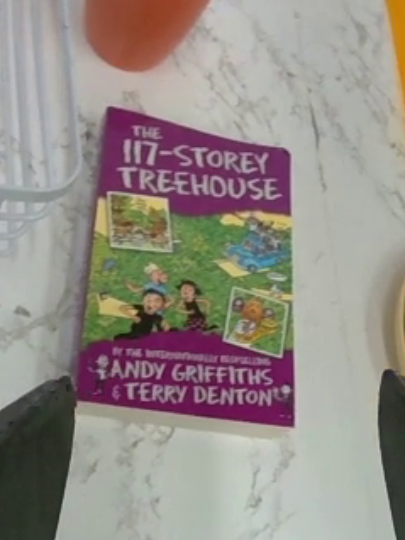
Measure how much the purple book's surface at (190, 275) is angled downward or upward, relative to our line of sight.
up by 27°
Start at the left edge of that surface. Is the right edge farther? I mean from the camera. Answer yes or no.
yes
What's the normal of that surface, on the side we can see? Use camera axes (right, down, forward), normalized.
x=0.35, y=-0.43, z=-0.83
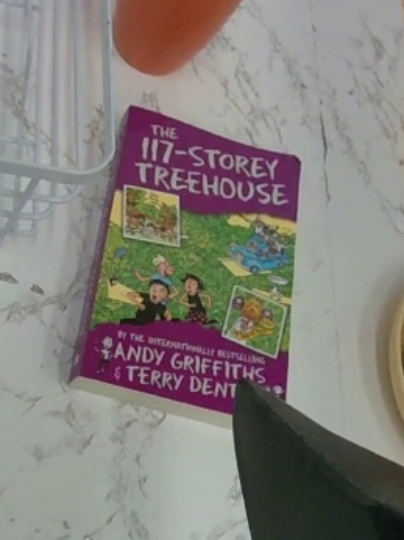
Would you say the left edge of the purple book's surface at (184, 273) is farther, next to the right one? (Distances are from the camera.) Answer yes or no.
no
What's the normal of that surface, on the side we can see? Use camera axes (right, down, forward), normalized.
x=0.43, y=-0.40, z=-0.81
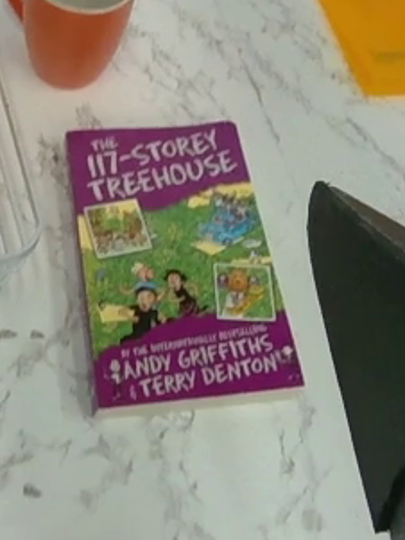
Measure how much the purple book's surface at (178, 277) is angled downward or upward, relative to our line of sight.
up by 24°
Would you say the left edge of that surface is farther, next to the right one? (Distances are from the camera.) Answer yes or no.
no
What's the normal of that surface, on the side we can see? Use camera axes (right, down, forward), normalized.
x=0.23, y=-0.40, z=-0.89
